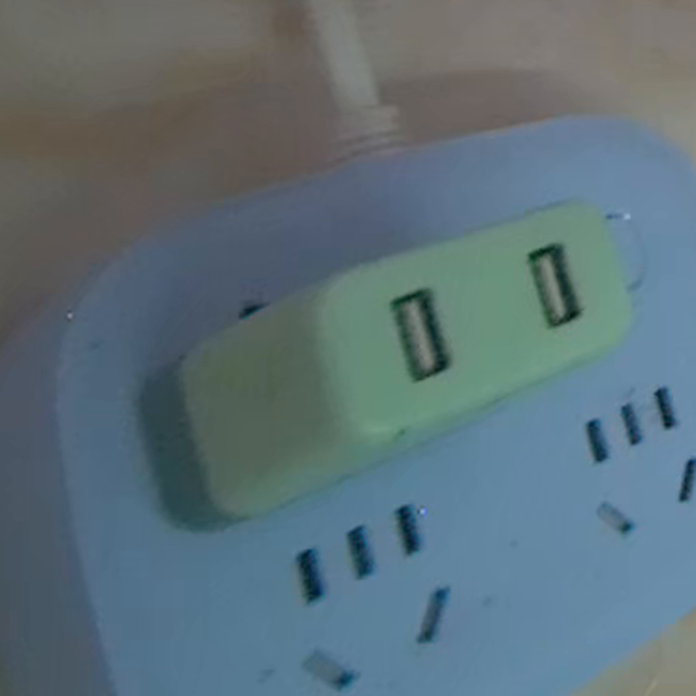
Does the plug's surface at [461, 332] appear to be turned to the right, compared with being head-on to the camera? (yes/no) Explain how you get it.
Normal (right, down, forward): [0.37, -0.21, -0.90]
Result: Yes.

